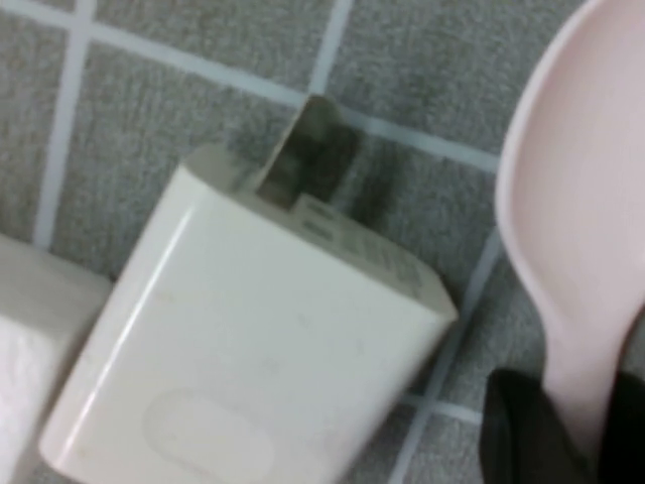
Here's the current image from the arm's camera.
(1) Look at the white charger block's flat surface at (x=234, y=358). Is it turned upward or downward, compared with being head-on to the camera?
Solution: down
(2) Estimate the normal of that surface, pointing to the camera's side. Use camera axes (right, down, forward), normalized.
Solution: x=-0.01, y=0.34, z=-0.94
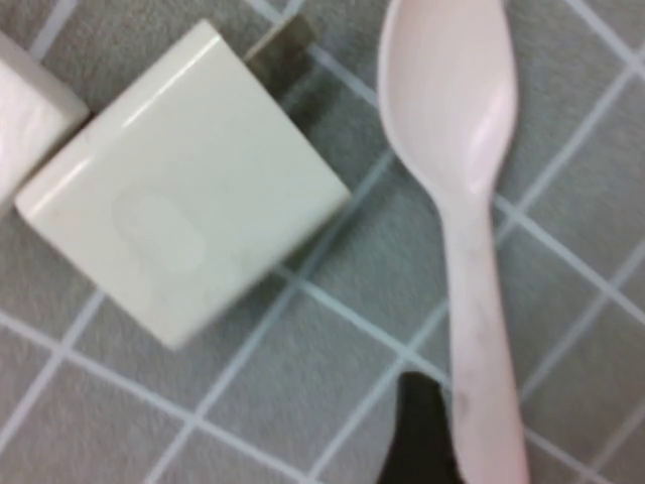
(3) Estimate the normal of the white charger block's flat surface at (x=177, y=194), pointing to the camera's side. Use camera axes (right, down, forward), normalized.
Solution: x=0.17, y=0.30, z=-0.94
